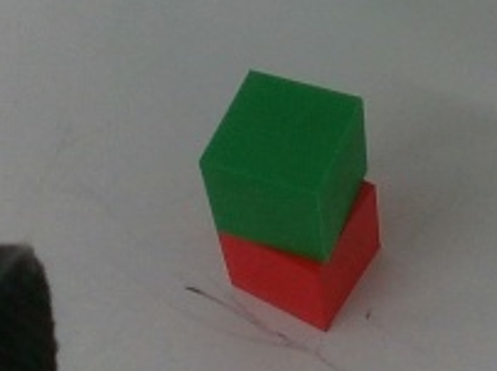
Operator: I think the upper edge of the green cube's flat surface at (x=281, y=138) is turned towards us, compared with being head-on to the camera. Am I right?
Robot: No
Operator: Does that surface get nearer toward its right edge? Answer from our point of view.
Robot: Yes
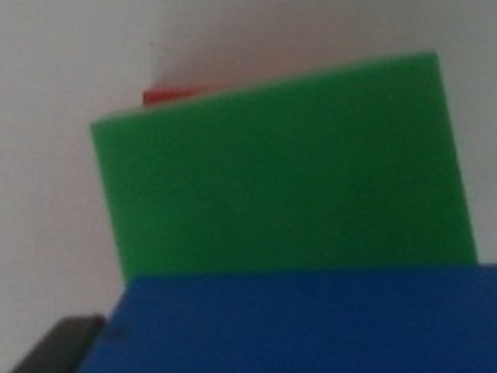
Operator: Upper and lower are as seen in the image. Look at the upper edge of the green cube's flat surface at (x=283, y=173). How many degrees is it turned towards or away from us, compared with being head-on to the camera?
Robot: Towards by 5 deg
